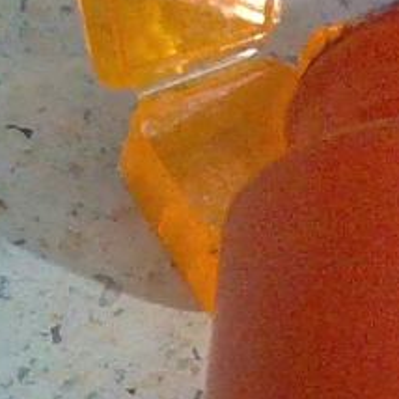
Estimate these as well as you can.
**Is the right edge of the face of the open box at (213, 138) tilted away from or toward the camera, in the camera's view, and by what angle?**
1° away

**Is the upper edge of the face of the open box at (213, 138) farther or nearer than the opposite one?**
Farther

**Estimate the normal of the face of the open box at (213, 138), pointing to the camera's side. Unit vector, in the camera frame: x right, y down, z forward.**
(-0.01, -0.35, -0.94)

